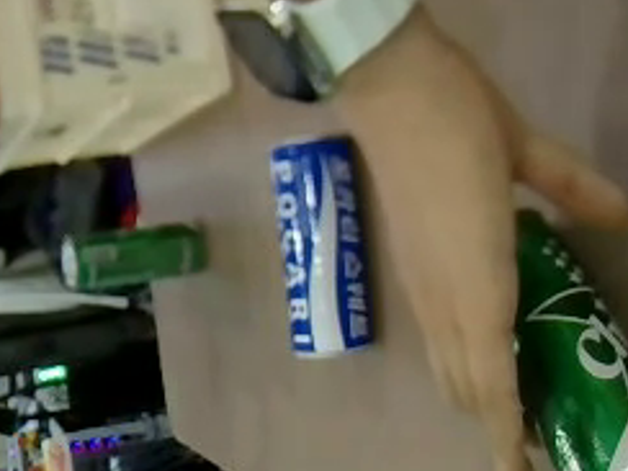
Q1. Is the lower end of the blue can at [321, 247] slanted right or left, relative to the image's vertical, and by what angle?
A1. 8 deg right.

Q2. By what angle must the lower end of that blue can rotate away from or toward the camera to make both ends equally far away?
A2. Turn it 2 deg toward the camera.

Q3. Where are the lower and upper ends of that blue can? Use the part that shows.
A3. [334, 354] and [304, 140]

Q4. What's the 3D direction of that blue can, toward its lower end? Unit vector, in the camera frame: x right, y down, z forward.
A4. (0.14, 0.99, 0.01)

